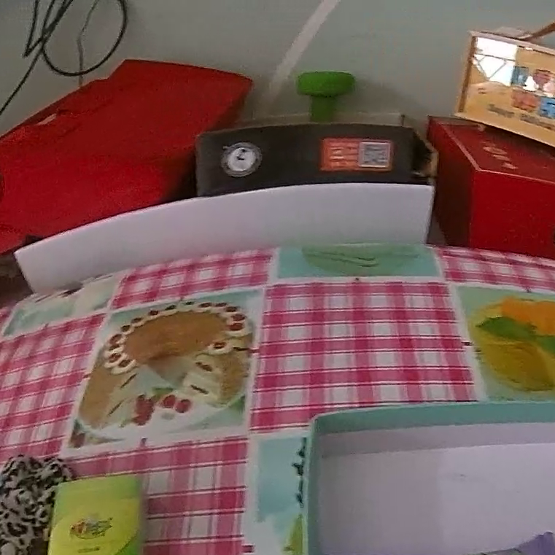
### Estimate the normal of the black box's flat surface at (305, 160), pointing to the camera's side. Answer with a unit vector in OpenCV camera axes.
[0.01, 0.23, -0.97]

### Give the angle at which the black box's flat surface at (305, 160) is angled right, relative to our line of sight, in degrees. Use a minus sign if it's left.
3

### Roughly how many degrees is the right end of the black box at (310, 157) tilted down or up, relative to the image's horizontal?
up by 5 deg

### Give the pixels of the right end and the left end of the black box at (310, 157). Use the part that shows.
(428, 153) and (193, 176)

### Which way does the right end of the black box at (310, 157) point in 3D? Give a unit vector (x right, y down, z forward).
[0.99, -0.13, -0.02]

